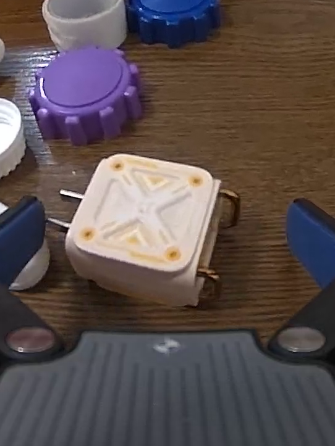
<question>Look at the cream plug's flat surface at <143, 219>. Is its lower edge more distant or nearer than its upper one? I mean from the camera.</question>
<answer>Nearer</answer>
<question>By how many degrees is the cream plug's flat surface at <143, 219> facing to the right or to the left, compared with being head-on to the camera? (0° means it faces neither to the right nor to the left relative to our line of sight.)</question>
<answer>Left by 10 degrees</answer>
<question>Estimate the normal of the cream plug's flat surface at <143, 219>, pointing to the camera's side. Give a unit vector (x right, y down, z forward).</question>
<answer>(-0.11, -0.49, -0.87)</answer>
